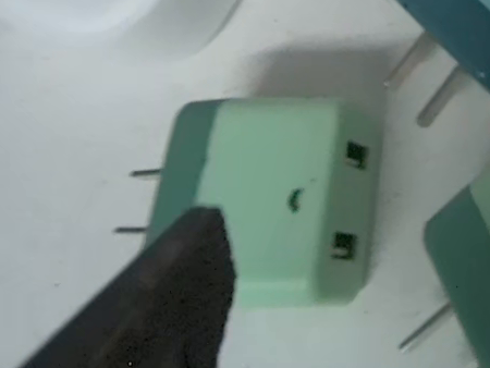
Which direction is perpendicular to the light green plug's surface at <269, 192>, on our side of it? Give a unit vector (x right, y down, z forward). x=-0.51, y=-0.13, z=-0.85
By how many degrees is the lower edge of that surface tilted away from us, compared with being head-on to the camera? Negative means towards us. -8
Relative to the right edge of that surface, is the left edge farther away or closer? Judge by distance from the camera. farther away
